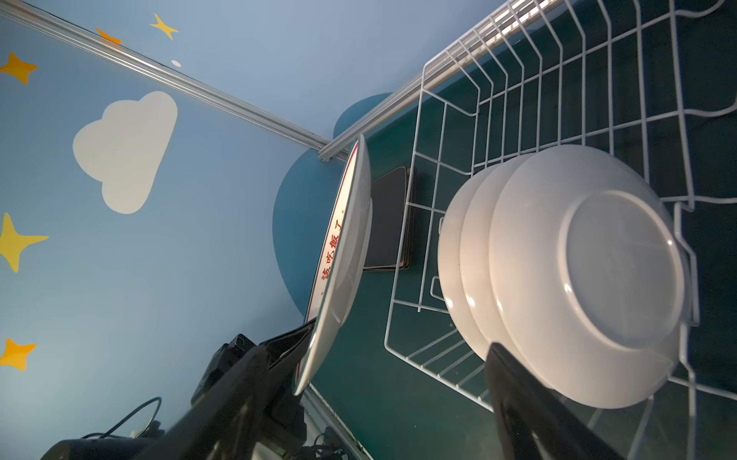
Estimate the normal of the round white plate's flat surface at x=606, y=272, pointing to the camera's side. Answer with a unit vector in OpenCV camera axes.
[0.15, -0.13, -0.98]
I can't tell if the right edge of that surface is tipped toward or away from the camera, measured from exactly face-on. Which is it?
Away.
